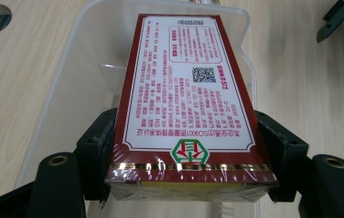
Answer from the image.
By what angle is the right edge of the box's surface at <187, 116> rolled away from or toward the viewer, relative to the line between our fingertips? 0°
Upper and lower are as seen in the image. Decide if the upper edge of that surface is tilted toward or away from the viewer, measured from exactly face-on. Away from the viewer
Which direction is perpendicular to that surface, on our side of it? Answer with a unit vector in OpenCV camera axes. [0.04, -0.57, -0.82]
